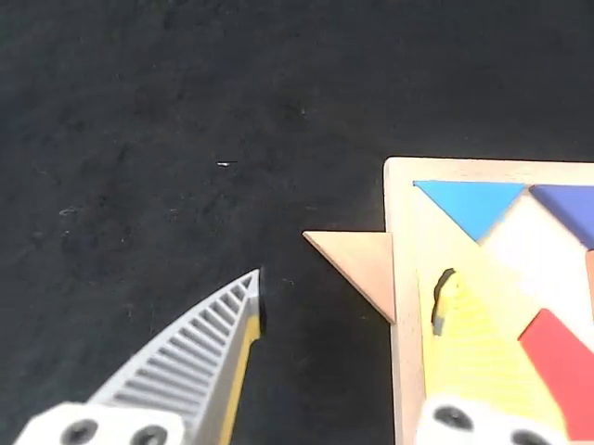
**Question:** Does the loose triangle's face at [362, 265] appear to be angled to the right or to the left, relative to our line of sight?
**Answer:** To the right.

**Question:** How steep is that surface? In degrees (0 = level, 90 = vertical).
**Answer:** 0 degrees.

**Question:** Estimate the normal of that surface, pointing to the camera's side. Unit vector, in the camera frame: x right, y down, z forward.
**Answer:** [0.12, -0.17, -0.98]

